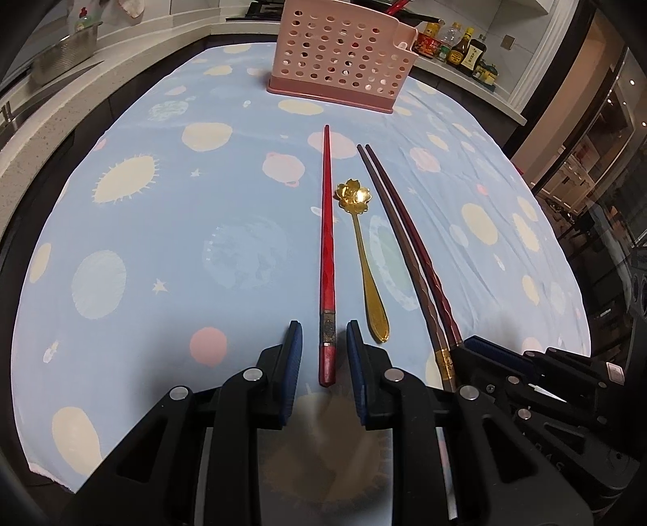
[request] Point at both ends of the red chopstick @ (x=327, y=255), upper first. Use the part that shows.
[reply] (x=326, y=124) and (x=327, y=387)
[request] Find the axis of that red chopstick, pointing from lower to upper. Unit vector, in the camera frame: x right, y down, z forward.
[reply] (0.01, -0.85, 0.52)
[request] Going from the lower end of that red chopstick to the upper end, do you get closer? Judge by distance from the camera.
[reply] No.
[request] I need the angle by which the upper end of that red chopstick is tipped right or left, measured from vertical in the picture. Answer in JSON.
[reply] {"direction": "none", "degrees": 0}
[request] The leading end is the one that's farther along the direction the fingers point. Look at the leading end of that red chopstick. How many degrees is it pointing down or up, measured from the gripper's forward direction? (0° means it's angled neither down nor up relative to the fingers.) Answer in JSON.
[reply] {"direction": "up", "degrees": 43}
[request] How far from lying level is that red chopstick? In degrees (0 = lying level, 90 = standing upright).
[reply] 1°.
